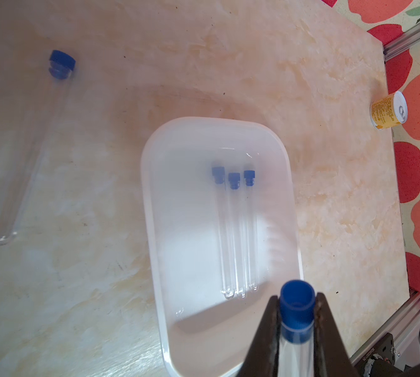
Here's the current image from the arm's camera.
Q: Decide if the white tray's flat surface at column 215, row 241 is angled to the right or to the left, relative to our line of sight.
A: To the right.
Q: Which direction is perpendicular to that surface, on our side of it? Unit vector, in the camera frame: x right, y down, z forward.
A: [0.29, -0.06, -0.96]
